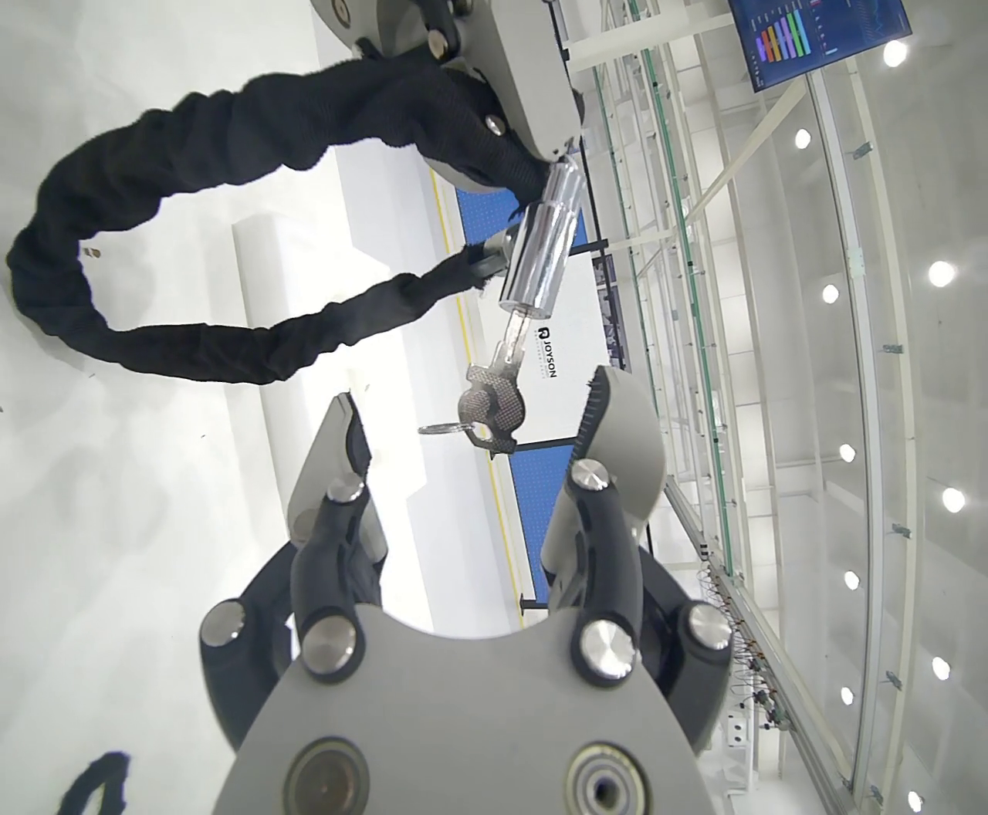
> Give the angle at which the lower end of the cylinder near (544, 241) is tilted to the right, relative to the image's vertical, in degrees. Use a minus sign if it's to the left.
-17
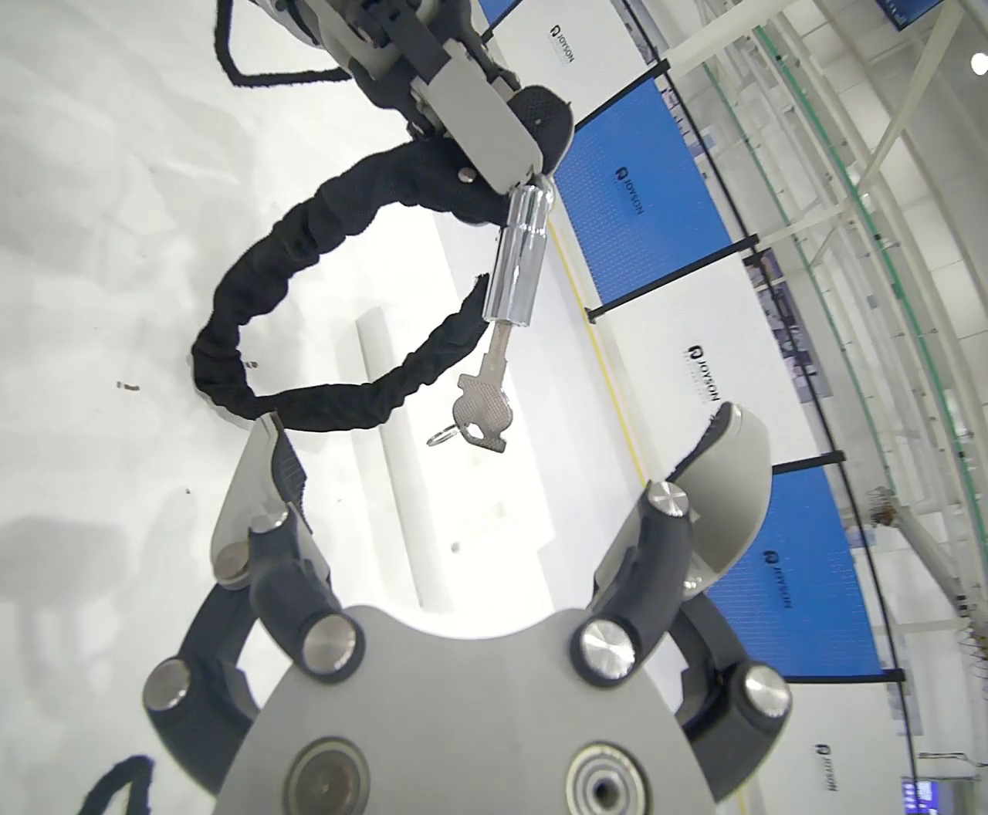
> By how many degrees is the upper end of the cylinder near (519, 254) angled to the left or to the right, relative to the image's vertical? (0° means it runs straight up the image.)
right by 13 degrees
